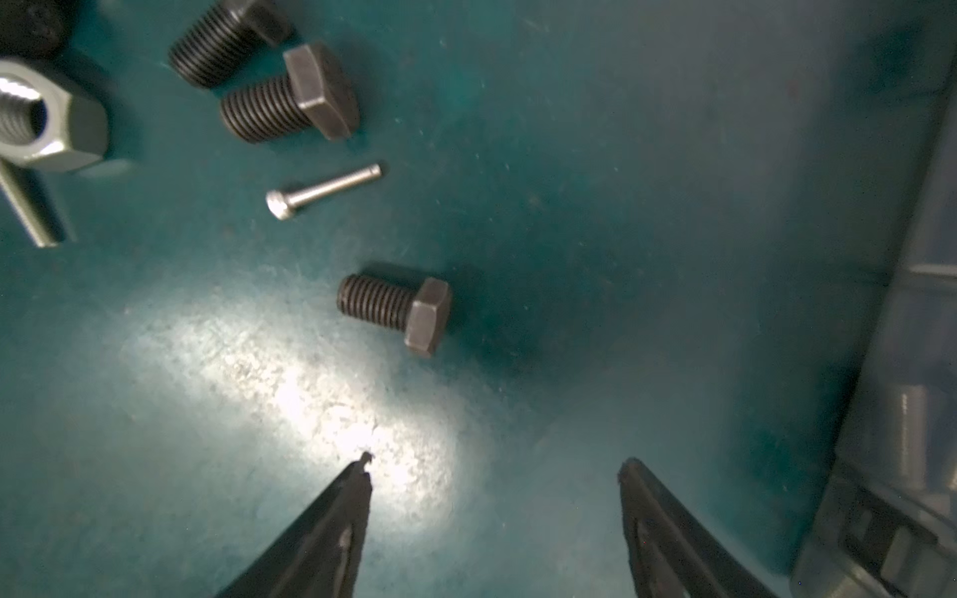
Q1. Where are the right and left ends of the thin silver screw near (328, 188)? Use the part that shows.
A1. (381, 168) and (269, 209)

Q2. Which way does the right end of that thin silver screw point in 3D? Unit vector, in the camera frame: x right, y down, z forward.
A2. [0.92, -0.38, 0.10]

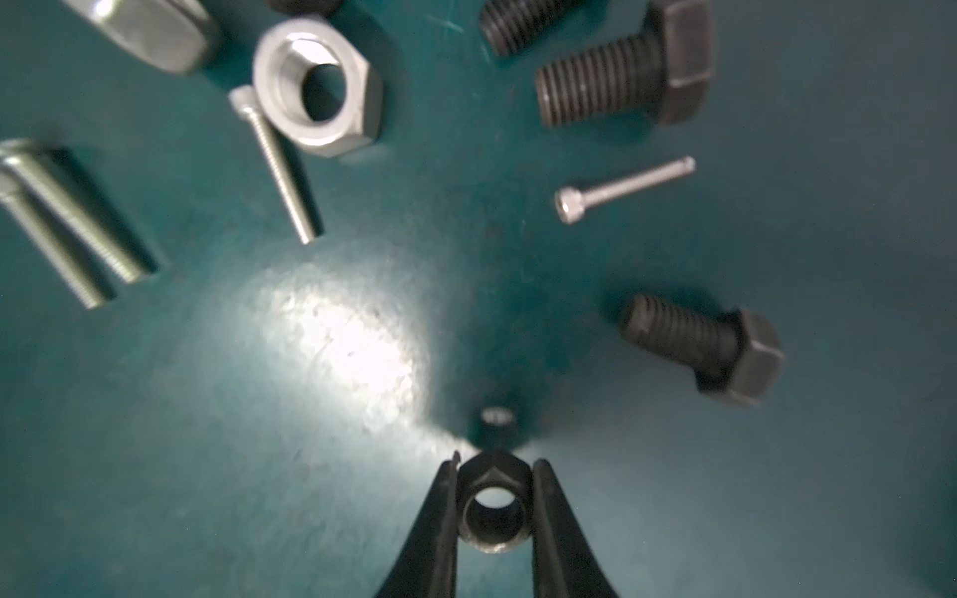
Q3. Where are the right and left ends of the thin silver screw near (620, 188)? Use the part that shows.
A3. (695, 162) and (556, 210)

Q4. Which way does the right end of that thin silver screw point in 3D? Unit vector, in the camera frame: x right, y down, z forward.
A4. [0.95, -0.32, -0.01]

